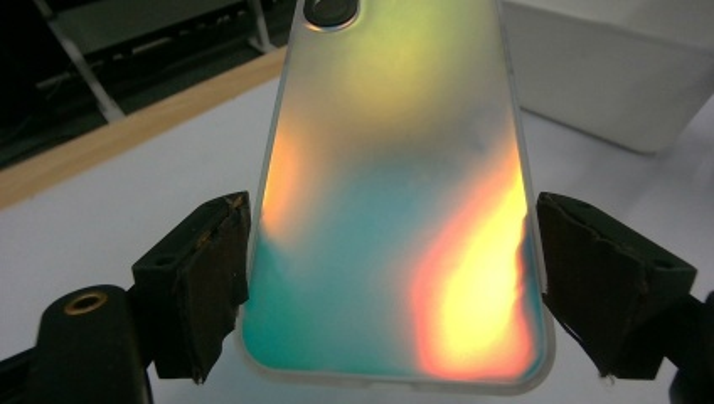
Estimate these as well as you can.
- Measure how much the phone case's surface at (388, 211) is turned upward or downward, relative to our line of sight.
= 21° up
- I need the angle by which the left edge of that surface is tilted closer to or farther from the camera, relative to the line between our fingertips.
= 4° farther
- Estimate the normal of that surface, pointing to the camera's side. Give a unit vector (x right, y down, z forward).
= x=-0.08, y=-0.38, z=-0.92
